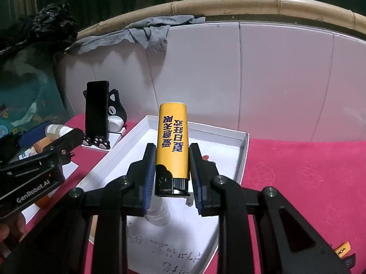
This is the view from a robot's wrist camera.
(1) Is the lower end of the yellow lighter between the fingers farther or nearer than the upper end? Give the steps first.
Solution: Ends: lower <173, 196>; upper <170, 102>
Axis, upper to lower (right, down, forward): [0.06, 0.88, -0.47]
Result: nearer
